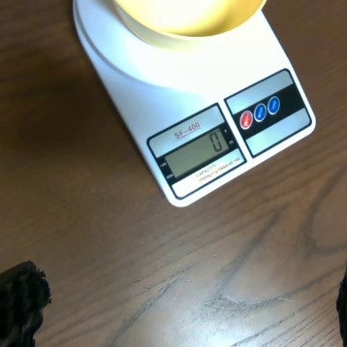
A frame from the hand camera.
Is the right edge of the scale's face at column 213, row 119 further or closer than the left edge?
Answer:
further
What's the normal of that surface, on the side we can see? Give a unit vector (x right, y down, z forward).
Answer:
x=0.19, y=0.01, z=-0.98
